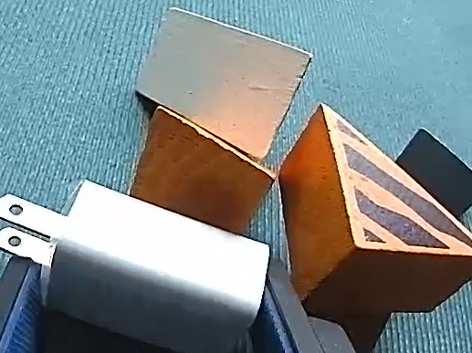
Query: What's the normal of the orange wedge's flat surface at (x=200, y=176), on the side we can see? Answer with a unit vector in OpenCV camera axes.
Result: [-0.41, 0.57, -0.72]
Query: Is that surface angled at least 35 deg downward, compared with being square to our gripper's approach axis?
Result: No.
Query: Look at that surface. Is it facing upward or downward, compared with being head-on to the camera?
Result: Downward.
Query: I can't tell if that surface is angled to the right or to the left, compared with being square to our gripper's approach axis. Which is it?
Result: To the left.
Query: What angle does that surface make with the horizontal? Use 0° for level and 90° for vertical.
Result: 86 deg.
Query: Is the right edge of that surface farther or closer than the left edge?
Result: Closer.
